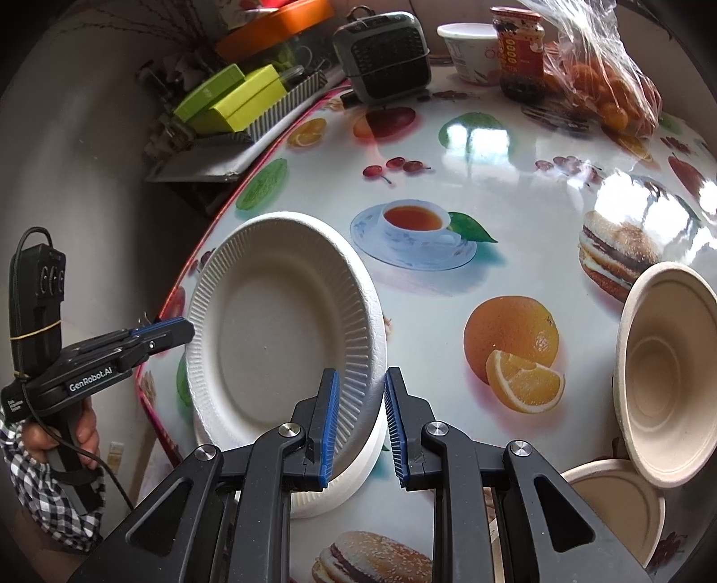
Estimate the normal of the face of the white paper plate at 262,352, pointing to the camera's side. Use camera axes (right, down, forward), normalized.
x=-0.42, y=-0.22, z=-0.88
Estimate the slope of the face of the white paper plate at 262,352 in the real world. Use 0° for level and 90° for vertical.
12°.
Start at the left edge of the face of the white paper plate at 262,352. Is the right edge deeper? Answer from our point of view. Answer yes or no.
No.
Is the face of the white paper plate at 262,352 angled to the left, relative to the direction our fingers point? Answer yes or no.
Yes.
